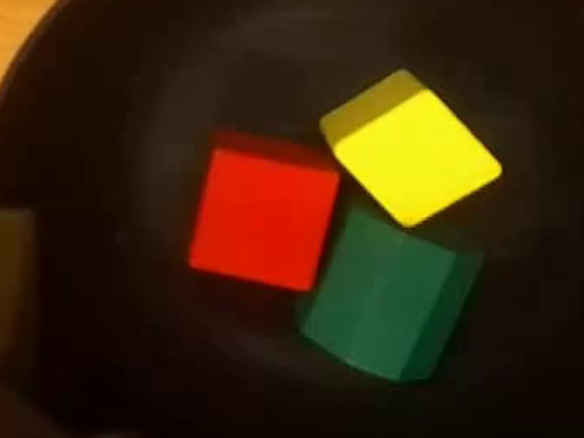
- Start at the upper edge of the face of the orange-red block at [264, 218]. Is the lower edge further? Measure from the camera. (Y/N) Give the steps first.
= Normal (right, down, forward): [-0.01, 0.34, -0.94]
Result: Y
